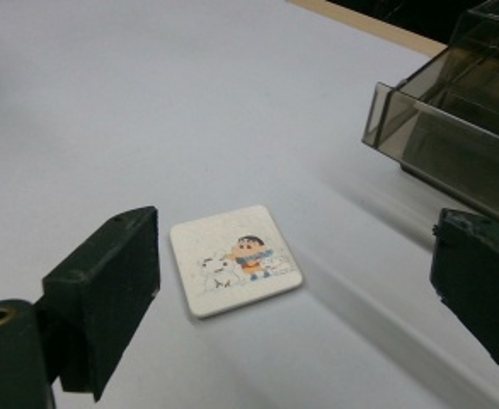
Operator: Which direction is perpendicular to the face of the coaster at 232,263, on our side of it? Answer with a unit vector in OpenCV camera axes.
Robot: [0.02, -0.70, -0.71]
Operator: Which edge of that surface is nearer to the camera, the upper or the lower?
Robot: lower
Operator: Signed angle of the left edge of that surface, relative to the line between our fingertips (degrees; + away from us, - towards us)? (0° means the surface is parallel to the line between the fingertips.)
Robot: -2
